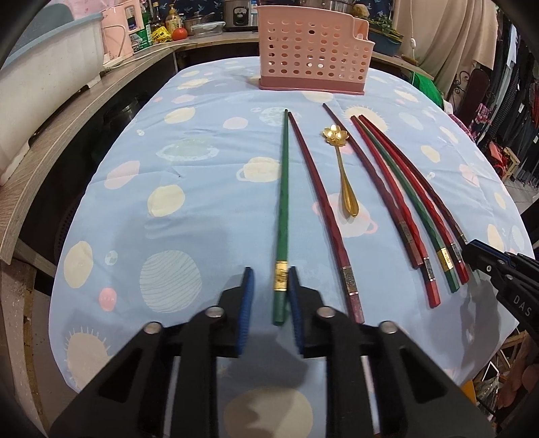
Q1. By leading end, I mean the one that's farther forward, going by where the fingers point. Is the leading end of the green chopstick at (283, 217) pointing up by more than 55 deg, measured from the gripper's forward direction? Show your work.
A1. Ends: upper (285, 109); lower (278, 325)
Axis, lower to upper (right, down, forward): (0.06, -0.84, 0.55)
Fingers: (-0.01, -0.27, 0.96)
Result: No

